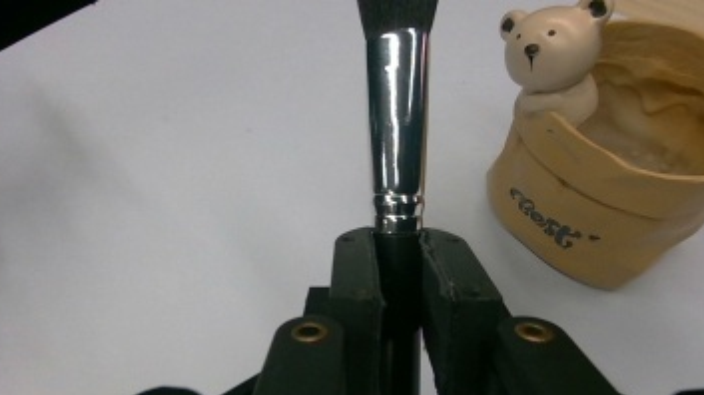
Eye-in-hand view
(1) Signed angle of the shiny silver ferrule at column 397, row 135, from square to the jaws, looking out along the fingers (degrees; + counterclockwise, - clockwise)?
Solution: 3
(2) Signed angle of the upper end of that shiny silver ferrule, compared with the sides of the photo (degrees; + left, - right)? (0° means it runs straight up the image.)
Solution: 2
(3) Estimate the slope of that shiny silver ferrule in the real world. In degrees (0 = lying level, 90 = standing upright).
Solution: 39°
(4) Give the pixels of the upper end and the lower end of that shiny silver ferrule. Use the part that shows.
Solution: column 394, row 29 and column 400, row 232
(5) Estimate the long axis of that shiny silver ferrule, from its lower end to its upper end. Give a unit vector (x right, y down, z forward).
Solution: [-0.04, -1.00, -0.04]
